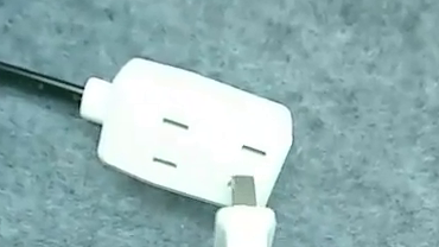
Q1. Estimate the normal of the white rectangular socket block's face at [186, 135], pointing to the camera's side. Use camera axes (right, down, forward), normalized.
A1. [-0.15, 0.29, -0.94]

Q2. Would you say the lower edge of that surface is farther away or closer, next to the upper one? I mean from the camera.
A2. farther away

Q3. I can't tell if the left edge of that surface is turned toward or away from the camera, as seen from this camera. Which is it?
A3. away from the camera

